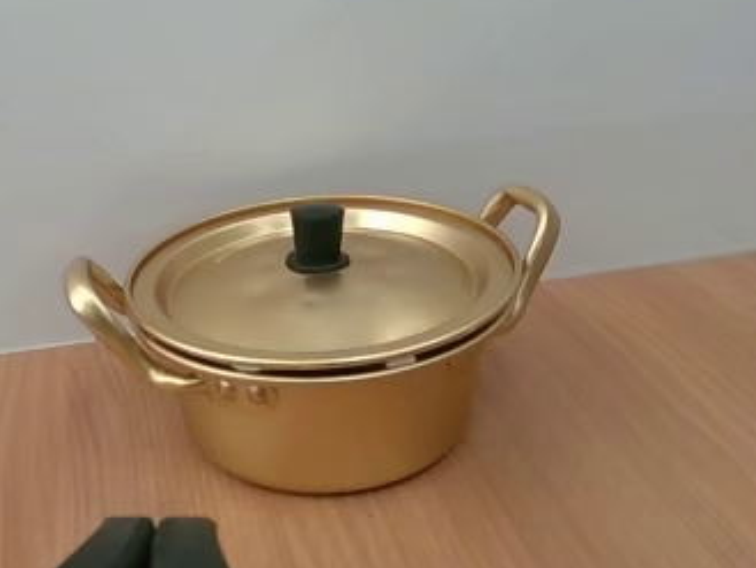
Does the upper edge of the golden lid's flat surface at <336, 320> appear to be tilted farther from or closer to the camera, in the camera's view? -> farther
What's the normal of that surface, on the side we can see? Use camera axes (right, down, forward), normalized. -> (-0.03, -0.90, -0.43)
